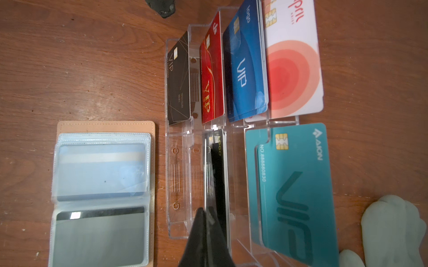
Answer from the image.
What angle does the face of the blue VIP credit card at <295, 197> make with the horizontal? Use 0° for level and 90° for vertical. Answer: 51°
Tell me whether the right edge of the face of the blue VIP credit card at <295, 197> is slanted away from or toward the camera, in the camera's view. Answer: toward
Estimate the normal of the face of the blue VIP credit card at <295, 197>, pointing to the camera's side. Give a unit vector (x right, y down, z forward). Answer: x=-0.63, y=-0.03, z=-0.77
